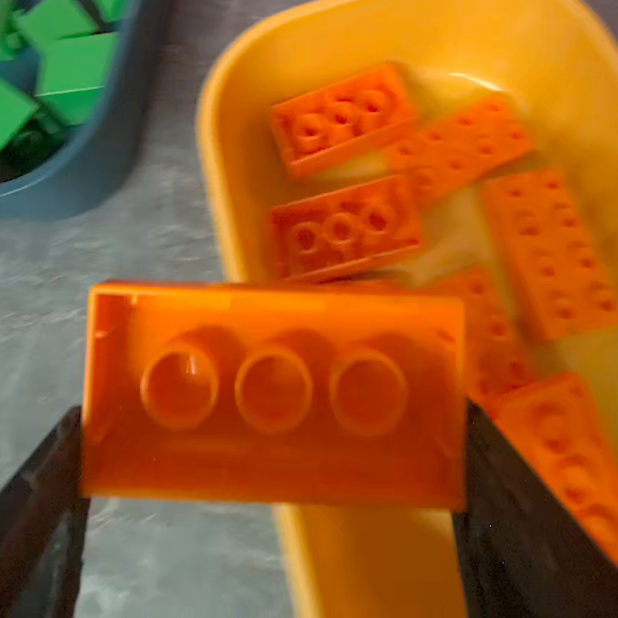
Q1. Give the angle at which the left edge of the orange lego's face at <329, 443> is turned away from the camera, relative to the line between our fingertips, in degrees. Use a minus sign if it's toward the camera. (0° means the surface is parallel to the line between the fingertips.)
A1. 1

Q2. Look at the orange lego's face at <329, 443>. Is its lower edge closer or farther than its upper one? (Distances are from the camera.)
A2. Farther

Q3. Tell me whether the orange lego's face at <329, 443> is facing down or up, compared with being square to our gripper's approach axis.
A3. Up

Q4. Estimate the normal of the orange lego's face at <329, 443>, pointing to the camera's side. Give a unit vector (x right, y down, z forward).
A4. x=0.08, y=0.16, z=-0.98

